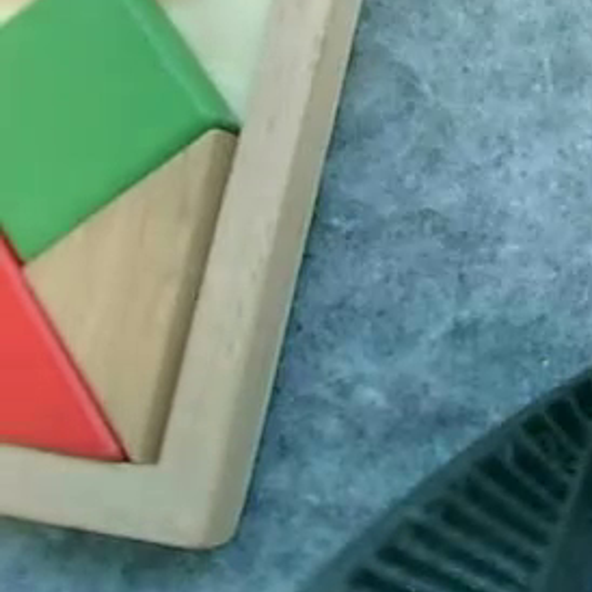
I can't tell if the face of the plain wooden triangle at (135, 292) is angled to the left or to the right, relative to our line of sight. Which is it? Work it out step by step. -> Normal (right, down, forward): x=-0.41, y=-0.08, z=-0.91
Result: To the left.
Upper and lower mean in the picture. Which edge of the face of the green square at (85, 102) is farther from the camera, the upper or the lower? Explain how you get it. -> Normal (right, down, forward): x=-0.42, y=-0.11, z=-0.90
Result: The upper edge.
